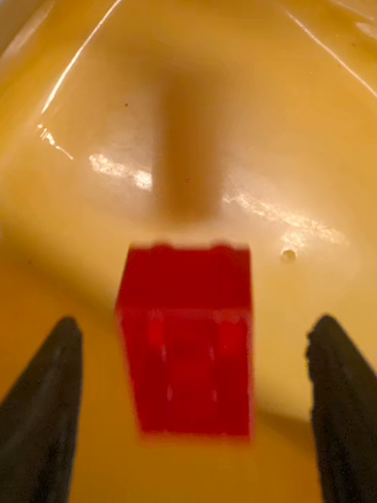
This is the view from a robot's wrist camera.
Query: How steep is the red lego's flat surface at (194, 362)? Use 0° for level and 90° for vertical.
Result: 7 degrees
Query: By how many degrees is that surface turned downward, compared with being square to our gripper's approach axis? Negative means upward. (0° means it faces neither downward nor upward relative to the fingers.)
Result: -6
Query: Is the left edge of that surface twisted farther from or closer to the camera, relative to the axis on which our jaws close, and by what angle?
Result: farther by 2 degrees
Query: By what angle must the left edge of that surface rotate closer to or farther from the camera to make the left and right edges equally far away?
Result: turn it closer to the camera by 2 degrees
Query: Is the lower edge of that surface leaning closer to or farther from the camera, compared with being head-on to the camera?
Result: farther
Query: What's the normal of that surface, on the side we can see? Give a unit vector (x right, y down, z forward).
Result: [-0.03, 0.64, -0.77]
